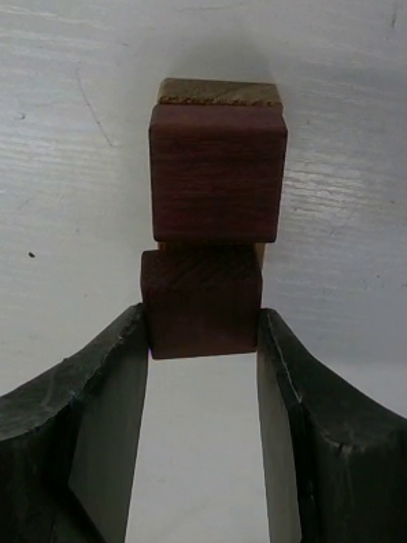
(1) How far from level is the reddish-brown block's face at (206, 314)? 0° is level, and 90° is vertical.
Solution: 3°
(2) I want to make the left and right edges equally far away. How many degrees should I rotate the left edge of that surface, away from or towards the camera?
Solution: Turn it away from the camera by 4°
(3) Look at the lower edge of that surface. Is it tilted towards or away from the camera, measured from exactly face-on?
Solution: Away from the camera
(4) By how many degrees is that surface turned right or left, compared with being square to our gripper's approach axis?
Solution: Right by 5°
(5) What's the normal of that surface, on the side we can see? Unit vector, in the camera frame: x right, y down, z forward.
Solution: [0.05, 0.59, -0.81]
